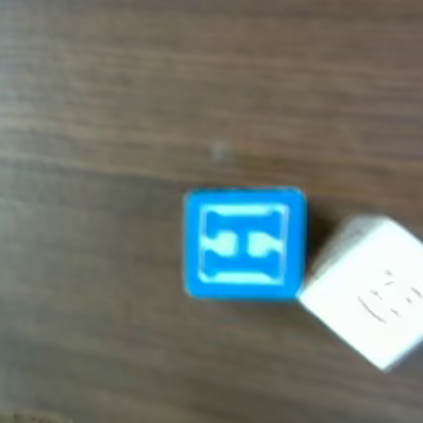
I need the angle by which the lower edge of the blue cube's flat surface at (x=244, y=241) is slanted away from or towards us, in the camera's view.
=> 4° away from us
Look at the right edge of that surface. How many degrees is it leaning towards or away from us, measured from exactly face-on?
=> 6° away from us
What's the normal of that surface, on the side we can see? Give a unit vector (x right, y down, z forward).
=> (0.06, 0.01, -1.00)
